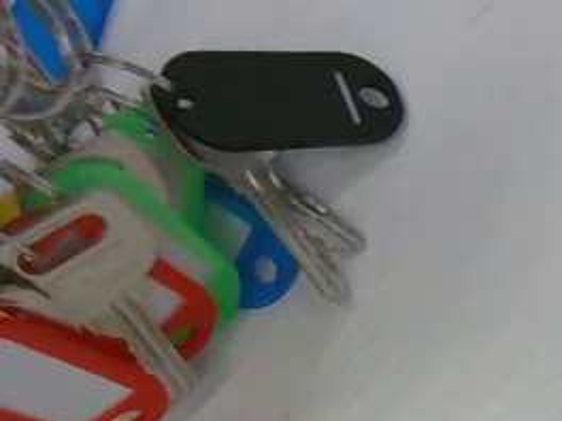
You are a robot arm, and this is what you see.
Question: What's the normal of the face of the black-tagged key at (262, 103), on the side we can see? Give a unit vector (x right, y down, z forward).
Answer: x=0.20, y=-0.52, z=-0.83

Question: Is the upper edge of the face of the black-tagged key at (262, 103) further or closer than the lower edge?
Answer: Further.

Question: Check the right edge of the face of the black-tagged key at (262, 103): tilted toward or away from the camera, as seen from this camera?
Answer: Away from the camera.

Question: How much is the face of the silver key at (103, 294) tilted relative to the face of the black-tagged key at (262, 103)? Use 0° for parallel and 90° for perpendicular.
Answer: 54°.

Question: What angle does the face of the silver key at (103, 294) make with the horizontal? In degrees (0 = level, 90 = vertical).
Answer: 85°.

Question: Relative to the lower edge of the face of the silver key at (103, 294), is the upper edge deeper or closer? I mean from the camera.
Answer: Closer.

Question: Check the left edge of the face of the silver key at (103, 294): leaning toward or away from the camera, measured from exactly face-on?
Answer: Toward the camera.

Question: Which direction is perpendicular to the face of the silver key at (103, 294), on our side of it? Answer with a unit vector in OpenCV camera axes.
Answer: x=0.69, y=0.23, z=-0.68

